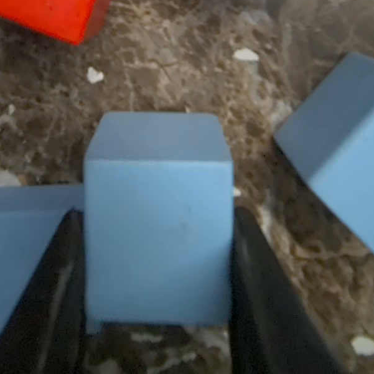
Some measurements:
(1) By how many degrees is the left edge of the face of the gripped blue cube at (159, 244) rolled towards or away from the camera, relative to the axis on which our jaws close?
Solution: away by 1 degree
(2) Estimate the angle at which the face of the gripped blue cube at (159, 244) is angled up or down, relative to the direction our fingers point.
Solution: up by 28 degrees
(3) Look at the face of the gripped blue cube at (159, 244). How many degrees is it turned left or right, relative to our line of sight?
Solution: 0 degrees
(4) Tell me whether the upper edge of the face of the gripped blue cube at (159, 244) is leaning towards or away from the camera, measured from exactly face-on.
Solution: towards
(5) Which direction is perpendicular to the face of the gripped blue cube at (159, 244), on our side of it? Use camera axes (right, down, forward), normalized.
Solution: (0.06, 0.38, -0.92)
